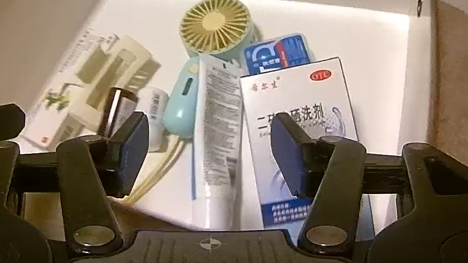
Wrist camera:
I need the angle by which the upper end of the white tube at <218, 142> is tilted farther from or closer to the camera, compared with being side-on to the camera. farther from the camera by 27 degrees
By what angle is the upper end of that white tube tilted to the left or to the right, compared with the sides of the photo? to the right by 2 degrees
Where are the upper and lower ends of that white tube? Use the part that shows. <221, 54> and <215, 230>
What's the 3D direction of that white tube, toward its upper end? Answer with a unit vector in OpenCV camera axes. x=0.00, y=-0.89, z=0.46
